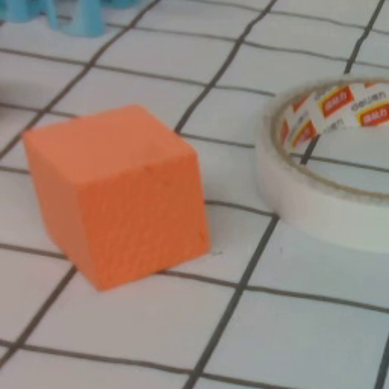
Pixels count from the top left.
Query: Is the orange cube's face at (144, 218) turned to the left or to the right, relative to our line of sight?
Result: right
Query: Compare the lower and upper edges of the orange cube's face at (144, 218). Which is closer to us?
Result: upper
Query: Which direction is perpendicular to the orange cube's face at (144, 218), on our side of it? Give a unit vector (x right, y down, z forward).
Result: x=0.48, y=0.45, z=-0.75
